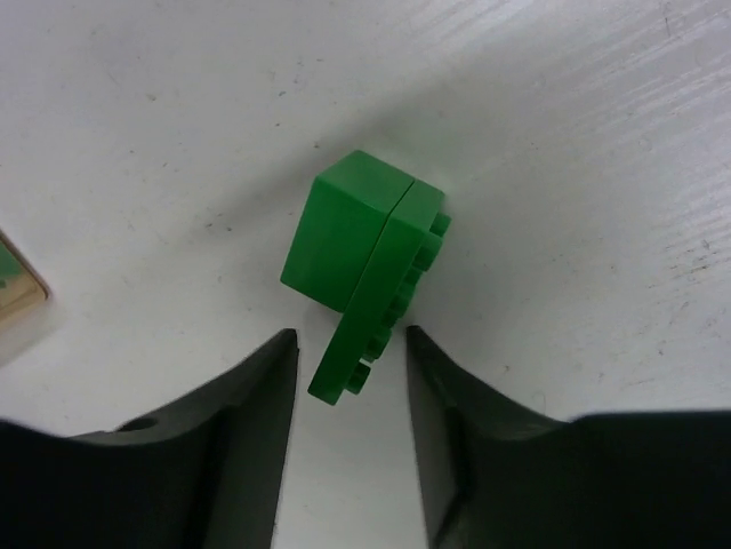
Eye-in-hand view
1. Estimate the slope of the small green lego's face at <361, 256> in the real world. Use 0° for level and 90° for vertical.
5°
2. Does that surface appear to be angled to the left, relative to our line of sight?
yes
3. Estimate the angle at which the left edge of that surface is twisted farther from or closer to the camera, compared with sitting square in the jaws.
18° farther from the camera
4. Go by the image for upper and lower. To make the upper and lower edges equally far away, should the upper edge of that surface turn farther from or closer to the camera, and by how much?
turn it 20° farther from the camera
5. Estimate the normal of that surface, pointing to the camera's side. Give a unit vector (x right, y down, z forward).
x=-0.31, y=0.35, z=-0.88
